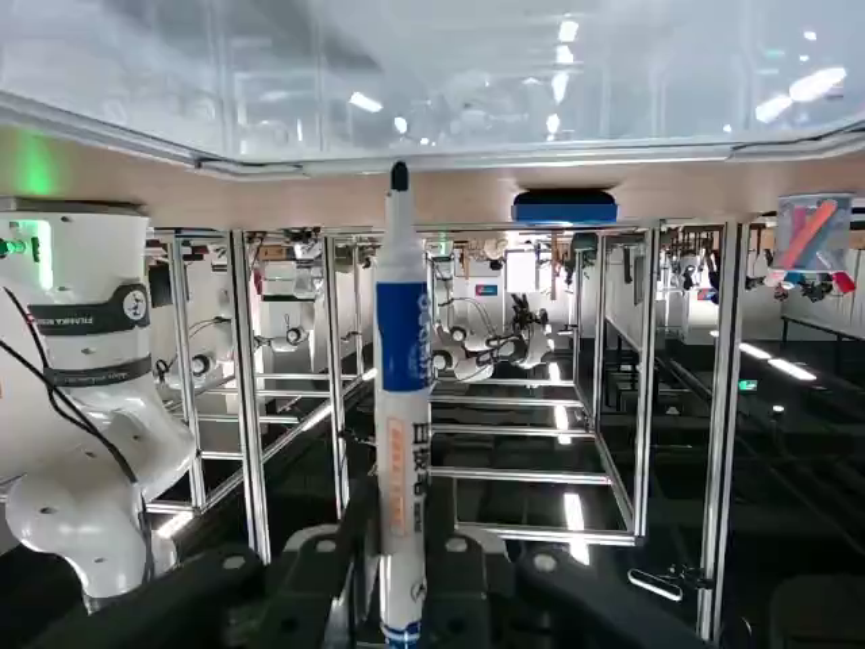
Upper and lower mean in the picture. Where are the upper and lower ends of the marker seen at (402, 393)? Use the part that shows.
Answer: (403, 162) and (401, 648)
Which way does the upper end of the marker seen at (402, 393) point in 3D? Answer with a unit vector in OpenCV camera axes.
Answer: [0.01, -0.99, -0.14]
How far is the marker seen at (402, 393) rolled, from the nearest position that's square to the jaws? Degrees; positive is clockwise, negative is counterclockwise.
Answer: 1
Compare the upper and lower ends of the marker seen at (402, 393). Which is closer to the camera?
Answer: upper
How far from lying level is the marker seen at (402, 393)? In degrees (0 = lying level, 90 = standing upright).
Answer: 88°
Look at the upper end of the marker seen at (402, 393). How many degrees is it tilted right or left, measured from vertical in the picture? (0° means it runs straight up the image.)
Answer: 0°
